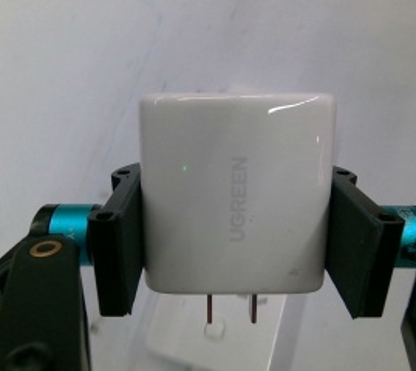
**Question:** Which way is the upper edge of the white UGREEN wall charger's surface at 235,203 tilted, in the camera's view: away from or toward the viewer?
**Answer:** Toward the viewer.

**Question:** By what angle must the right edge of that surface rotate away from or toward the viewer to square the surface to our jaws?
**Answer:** Turn it away from the viewer by 1°.

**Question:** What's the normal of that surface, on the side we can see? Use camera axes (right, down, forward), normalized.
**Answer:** x=0.00, y=0.20, z=-0.98

